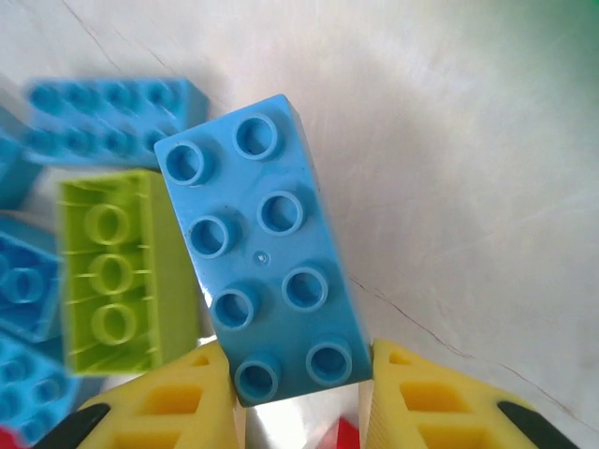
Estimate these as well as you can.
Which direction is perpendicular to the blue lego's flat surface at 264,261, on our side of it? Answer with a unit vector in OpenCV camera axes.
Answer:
(-0.13, 0.08, -0.99)
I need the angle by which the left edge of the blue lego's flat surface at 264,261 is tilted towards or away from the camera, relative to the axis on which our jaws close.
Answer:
away by 7°
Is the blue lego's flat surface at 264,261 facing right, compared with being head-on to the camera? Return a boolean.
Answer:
false
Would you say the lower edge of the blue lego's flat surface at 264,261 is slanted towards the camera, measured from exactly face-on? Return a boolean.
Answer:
false
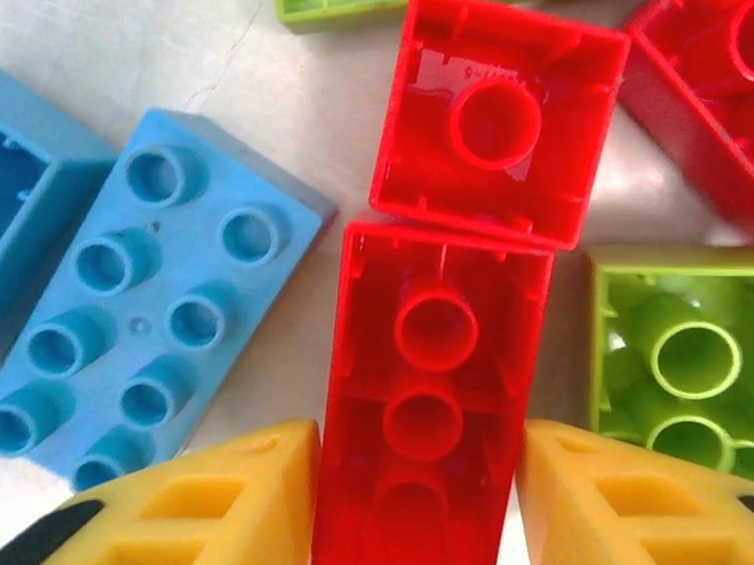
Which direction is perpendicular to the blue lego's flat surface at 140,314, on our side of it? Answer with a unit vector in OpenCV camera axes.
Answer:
(-0.05, 0.23, -0.97)
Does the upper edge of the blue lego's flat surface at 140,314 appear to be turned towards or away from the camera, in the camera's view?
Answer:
towards
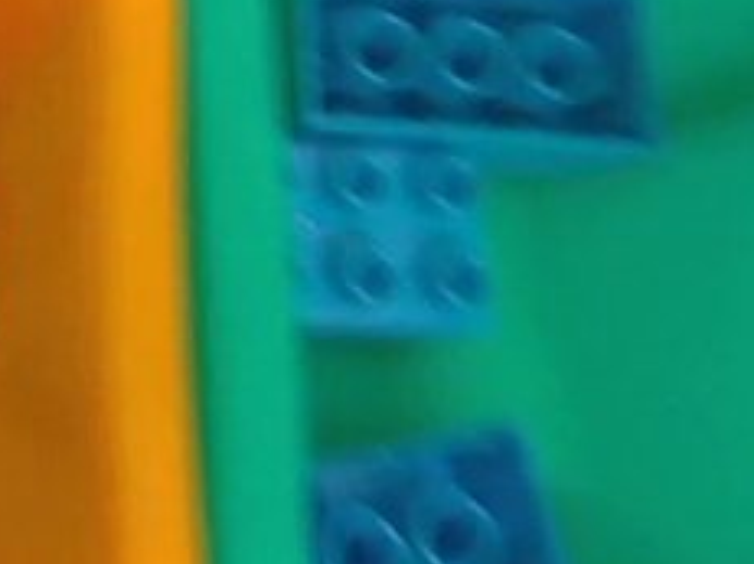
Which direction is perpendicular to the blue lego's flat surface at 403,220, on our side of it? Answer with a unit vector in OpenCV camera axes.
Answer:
(0.51, -0.14, -0.85)
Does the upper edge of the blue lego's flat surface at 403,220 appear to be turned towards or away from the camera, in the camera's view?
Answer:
away
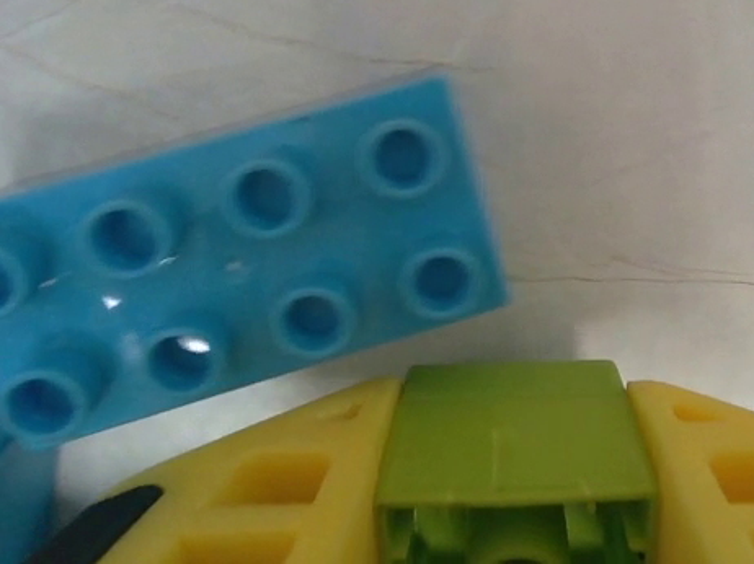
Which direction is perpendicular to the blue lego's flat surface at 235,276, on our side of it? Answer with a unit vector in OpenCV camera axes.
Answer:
(-0.04, 0.36, -0.93)
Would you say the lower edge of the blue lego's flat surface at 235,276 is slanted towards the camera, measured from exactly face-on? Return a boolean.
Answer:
false
